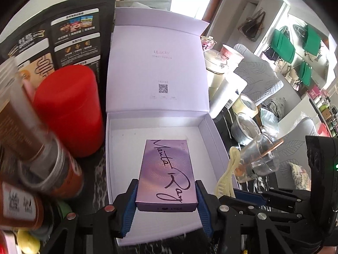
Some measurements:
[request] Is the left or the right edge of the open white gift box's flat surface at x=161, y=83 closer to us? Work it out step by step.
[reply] Normal (right, down, forward): (0.32, -0.04, -0.95)
Result: Left.
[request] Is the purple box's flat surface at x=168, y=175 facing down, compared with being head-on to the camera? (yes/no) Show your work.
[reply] Normal (right, down, forward): (0.05, -0.87, -0.49)
Result: No.
